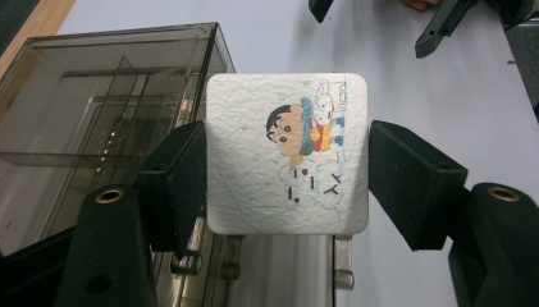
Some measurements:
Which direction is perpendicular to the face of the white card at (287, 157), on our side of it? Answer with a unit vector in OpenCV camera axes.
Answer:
x=-0.04, y=0.00, z=-1.00
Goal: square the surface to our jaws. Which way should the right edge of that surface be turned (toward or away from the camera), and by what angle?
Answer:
Turn it 3° away from the camera
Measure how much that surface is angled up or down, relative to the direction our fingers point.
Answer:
17° up
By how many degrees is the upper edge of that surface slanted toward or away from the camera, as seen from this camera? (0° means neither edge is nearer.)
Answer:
1° toward
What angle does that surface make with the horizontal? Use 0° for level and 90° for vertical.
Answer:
27°
